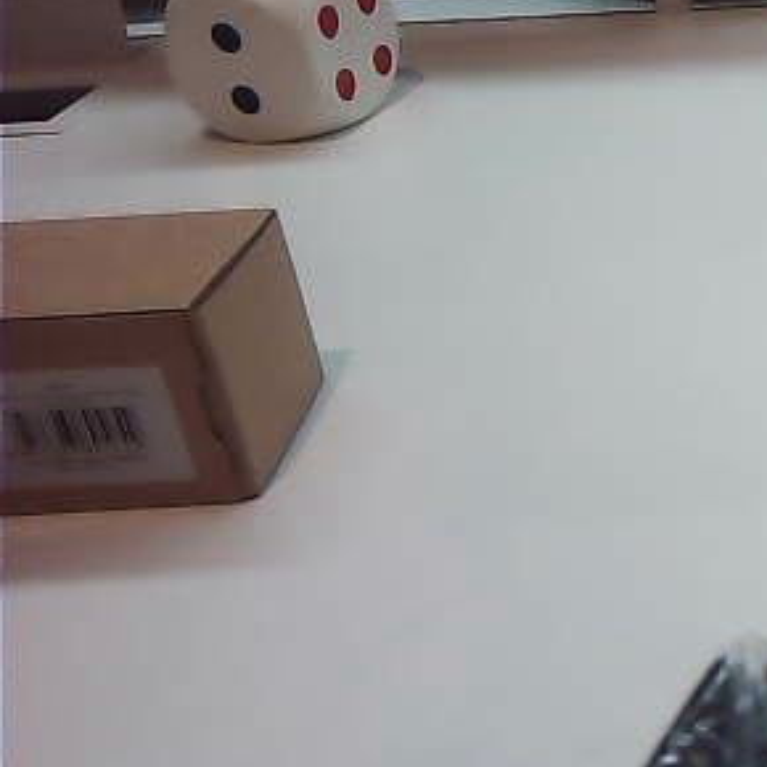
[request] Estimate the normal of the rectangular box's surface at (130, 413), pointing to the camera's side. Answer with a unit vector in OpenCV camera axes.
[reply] [-0.28, 0.53, -0.80]
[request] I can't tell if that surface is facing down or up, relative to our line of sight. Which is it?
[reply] Down.
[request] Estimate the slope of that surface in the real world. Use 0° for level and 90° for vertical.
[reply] 87°.
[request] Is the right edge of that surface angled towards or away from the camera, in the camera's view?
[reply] Towards.
